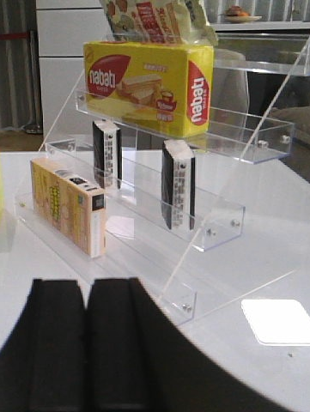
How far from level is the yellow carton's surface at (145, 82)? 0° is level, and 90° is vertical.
88°
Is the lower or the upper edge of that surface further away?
lower
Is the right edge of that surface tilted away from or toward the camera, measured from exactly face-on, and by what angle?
toward by 50°
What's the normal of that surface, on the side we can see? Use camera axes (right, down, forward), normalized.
[-0.75, 0.27, -0.60]
